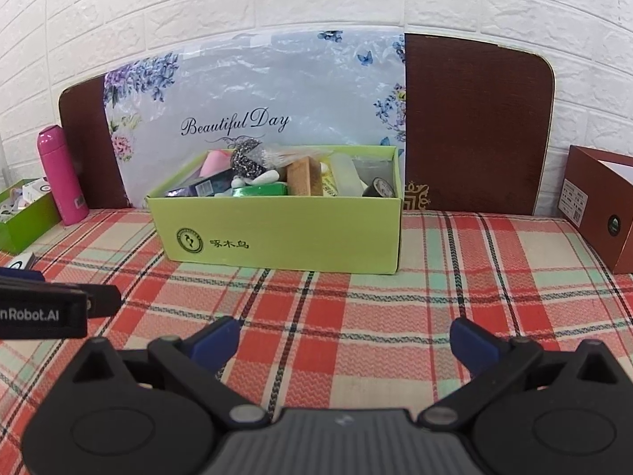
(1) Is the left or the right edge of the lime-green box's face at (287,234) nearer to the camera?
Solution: the right edge
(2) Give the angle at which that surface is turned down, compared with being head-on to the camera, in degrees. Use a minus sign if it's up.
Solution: 36
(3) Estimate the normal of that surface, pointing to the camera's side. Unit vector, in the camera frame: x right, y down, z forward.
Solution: (-0.18, 0.57, -0.80)
